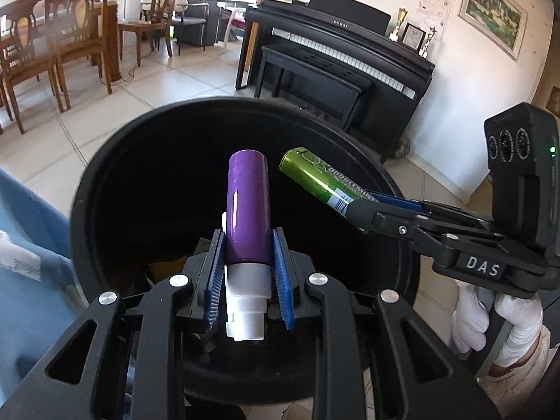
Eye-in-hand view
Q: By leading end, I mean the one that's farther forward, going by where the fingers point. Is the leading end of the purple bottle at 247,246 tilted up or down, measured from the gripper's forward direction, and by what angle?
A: 37 degrees up
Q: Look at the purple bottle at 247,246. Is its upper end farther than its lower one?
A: yes
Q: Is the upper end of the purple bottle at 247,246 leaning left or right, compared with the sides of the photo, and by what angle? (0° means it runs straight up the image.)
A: 0 degrees
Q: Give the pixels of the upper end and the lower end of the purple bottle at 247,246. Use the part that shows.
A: 248,150 and 246,340
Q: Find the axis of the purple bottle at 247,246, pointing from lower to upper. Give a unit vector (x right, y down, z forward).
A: (-0.07, -0.87, 0.49)
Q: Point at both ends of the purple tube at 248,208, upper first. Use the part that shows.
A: 250,150 and 246,266
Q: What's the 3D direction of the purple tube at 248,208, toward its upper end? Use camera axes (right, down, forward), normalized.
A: (-0.05, -0.86, 0.51)
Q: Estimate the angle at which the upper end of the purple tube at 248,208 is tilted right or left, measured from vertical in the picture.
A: 2 degrees right
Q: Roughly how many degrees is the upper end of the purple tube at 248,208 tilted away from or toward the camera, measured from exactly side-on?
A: 33 degrees away from the camera
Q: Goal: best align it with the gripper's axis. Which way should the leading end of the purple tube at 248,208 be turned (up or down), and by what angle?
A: turn it 36 degrees down
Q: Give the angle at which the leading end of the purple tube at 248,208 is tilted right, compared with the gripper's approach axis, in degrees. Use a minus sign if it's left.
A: 2
